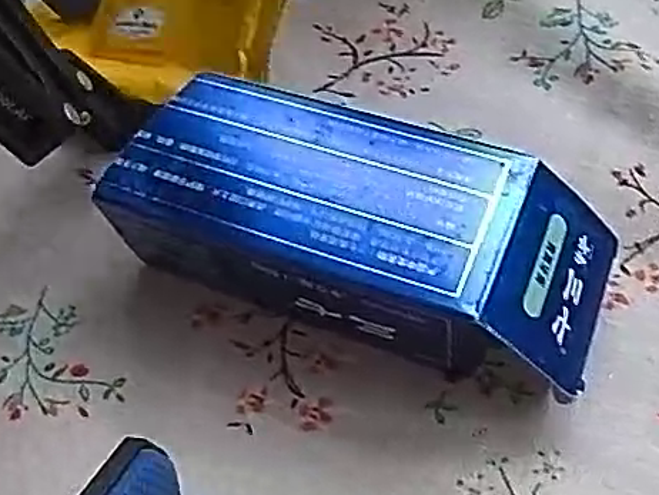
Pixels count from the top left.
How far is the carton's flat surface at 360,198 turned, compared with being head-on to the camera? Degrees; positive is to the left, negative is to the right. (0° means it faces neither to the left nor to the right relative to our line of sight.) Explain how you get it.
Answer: Normal (right, down, forward): [-0.08, -0.56, -0.83]
Result: 4
